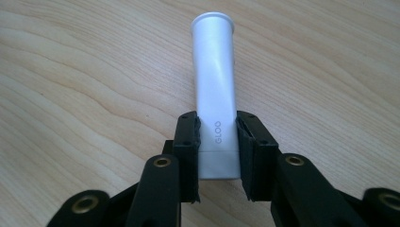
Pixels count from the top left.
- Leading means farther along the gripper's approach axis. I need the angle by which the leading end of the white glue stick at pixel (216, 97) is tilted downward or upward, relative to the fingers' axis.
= up by 58°
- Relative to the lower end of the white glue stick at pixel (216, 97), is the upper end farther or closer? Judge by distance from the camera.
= farther
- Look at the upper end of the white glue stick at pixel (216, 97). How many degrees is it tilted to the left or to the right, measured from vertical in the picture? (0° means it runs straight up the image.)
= left by 3°
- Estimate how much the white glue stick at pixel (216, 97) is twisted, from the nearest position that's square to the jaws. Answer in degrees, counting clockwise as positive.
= -3
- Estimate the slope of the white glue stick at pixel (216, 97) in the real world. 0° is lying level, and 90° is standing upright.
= 10°
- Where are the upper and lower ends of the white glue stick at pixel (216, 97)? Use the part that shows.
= (211, 12) and (220, 178)
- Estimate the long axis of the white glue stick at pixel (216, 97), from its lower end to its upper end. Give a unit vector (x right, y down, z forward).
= [-0.04, -0.97, 0.23]
